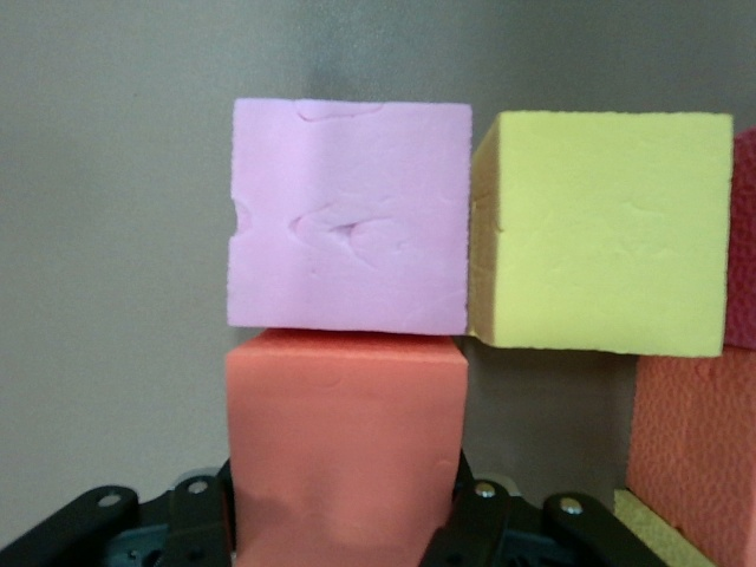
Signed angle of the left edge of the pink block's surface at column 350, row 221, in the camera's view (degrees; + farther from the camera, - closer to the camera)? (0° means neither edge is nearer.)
4
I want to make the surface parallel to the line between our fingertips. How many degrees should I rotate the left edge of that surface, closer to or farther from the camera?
0 deg
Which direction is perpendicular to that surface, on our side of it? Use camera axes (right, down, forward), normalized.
(-0.01, -0.04, -1.00)
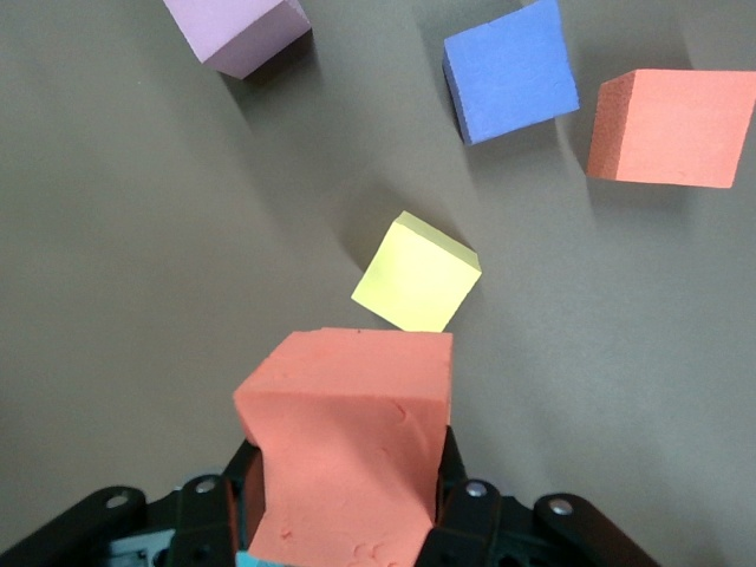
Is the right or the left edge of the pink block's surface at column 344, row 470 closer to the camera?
Right
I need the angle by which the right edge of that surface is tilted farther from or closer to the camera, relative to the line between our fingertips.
10 deg closer
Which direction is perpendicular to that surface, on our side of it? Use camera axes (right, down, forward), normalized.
(-0.17, 0.17, -0.97)
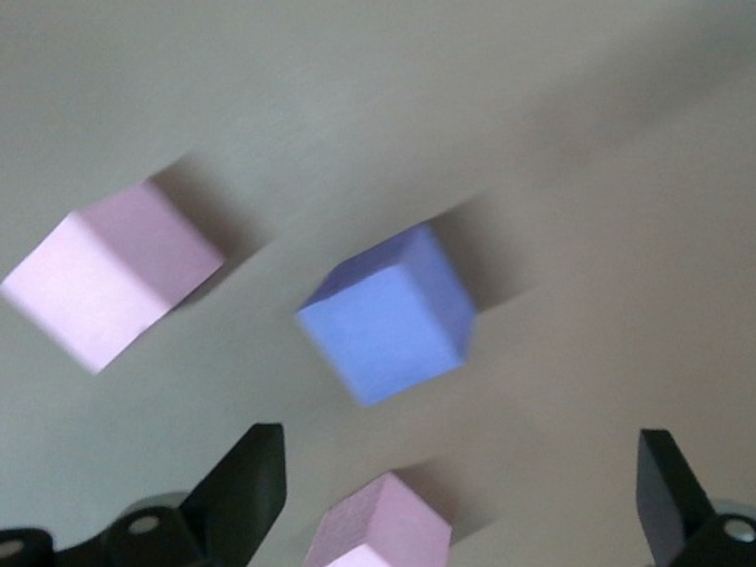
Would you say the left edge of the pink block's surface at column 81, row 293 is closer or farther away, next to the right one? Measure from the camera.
Farther away
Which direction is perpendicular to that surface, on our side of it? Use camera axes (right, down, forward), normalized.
(-0.24, 0.42, -0.87)
